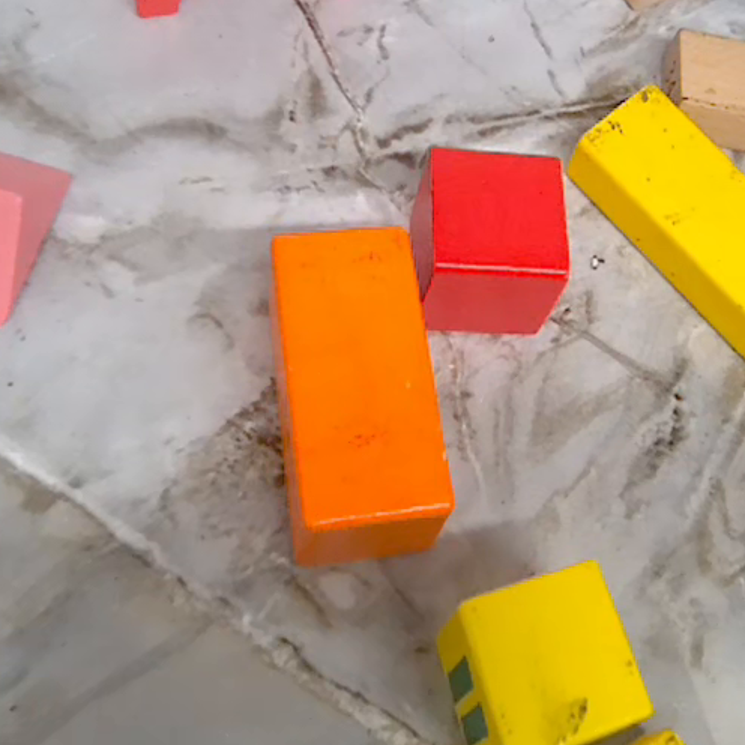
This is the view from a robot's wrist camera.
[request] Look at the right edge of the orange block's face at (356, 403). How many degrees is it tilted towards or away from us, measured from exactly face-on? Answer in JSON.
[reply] {"direction": "away", "degrees": 8}
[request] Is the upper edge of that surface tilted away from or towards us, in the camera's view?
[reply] away
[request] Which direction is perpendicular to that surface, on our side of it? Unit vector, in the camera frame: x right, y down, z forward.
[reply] (0.14, -0.36, -0.92)
